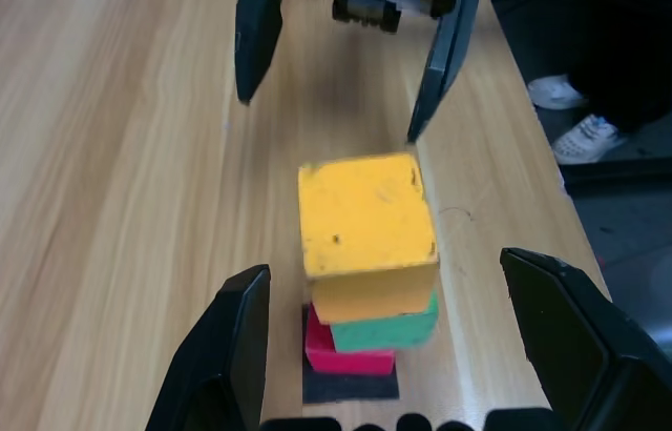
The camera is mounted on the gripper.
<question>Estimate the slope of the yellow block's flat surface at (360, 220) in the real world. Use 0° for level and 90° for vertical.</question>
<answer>4 degrees.</answer>
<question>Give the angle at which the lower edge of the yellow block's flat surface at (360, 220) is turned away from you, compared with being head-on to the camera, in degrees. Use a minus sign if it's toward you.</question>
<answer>-30</answer>
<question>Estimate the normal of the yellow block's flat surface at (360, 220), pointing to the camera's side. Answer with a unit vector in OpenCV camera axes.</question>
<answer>[-0.10, -0.51, -0.85]</answer>
